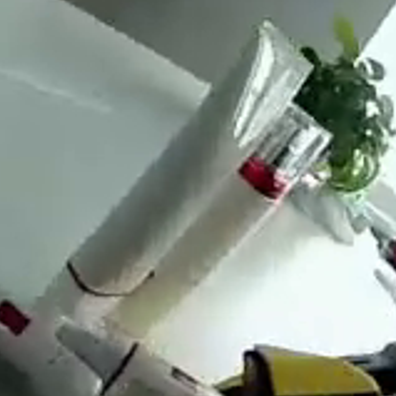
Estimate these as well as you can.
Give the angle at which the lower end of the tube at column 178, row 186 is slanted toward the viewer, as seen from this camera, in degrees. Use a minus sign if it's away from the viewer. -16
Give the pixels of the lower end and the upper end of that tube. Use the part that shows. column 52, row 323 and column 293, row 42
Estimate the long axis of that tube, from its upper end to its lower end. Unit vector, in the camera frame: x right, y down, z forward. x=-0.64, y=0.73, z=0.24
